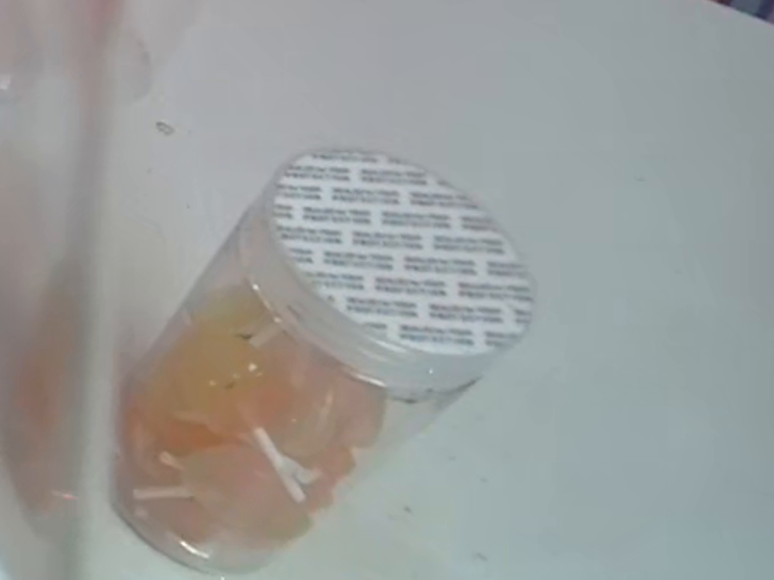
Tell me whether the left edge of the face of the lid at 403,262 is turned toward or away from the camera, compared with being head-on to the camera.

toward

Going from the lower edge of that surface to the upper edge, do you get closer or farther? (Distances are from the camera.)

farther

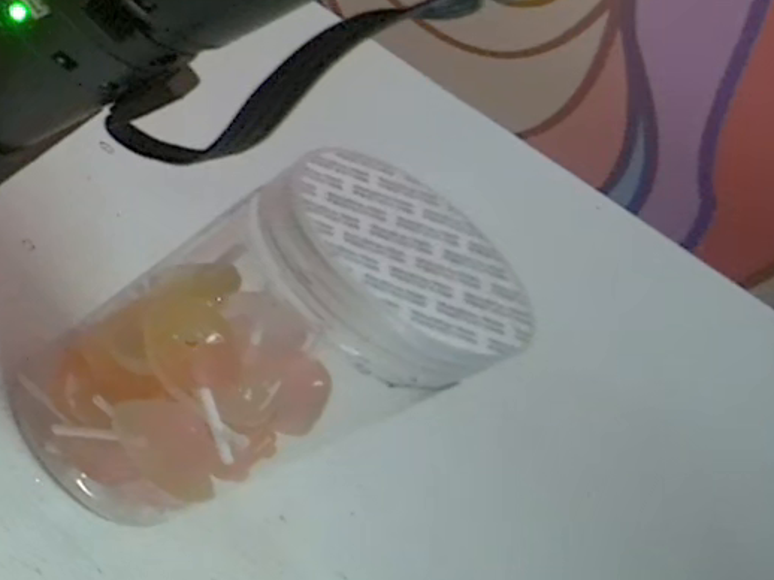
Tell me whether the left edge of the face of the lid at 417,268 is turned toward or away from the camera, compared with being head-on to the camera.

toward

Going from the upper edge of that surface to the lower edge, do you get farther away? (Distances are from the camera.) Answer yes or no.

no

